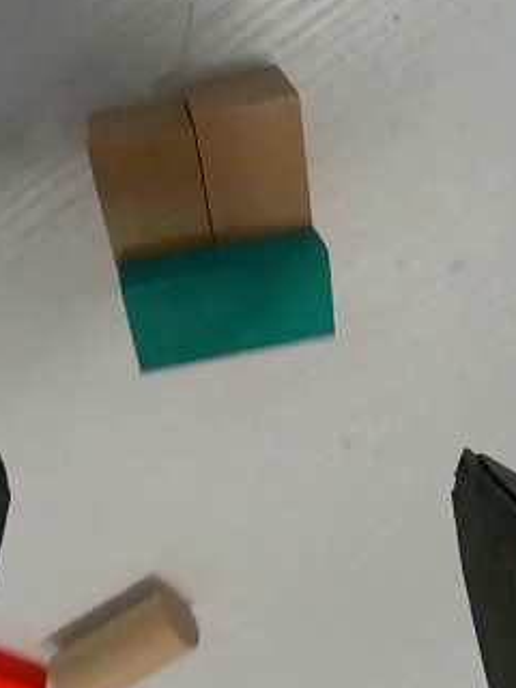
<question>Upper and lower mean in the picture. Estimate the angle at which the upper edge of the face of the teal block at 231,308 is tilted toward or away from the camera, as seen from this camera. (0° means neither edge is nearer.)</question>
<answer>27° toward</answer>
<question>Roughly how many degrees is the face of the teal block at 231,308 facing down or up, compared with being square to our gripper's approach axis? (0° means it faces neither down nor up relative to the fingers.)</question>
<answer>19° up</answer>
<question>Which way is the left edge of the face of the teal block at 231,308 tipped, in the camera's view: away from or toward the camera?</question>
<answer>toward</answer>
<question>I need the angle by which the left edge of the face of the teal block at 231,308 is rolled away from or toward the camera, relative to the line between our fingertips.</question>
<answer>12° toward</answer>
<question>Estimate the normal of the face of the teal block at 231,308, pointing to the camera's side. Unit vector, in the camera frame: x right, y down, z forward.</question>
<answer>[0.19, 0.49, -0.85]</answer>
